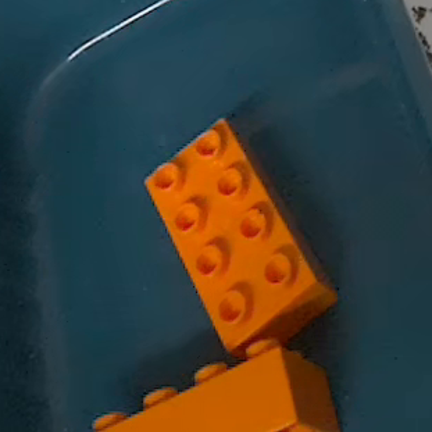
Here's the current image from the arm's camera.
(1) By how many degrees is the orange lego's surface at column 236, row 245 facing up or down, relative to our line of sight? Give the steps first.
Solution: Normal (right, down, forward): x=-0.50, y=-0.31, z=-0.81
Result: Up by 19 deg
